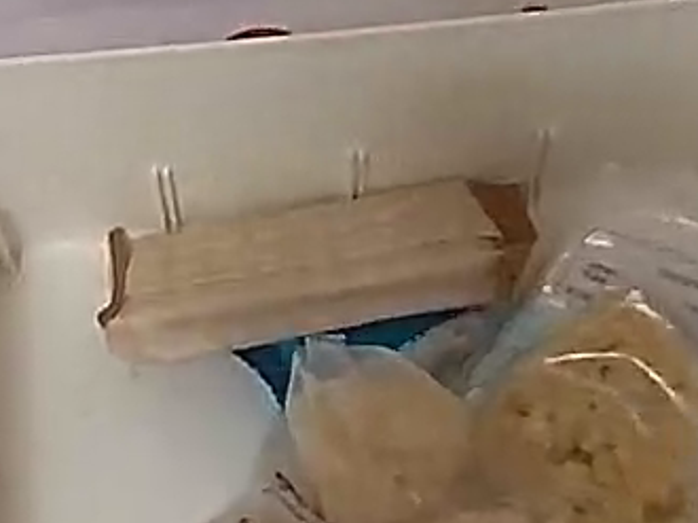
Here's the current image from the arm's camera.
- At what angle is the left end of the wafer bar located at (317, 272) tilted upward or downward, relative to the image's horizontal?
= 12 deg down.
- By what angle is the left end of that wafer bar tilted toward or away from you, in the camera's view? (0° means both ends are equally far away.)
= 3 deg toward.
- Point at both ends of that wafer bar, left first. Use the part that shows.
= (99, 314) and (534, 224)
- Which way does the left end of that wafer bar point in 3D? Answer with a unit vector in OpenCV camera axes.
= [-0.98, 0.20, -0.07]
